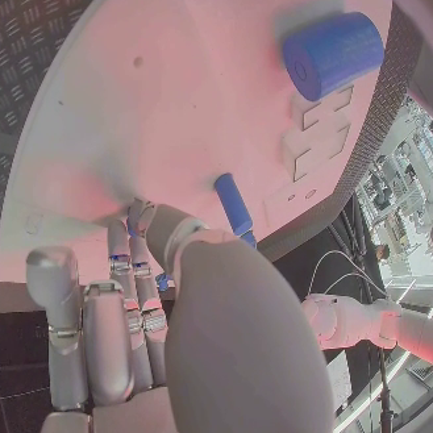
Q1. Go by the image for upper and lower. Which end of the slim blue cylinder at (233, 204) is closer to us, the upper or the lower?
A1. Lower.

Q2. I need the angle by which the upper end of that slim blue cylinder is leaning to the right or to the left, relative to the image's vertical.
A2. 24 deg left.

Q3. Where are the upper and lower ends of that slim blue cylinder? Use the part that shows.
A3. (220, 176) and (245, 232)

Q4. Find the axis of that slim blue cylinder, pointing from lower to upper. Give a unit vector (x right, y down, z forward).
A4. (-0.39, -0.81, 0.44)

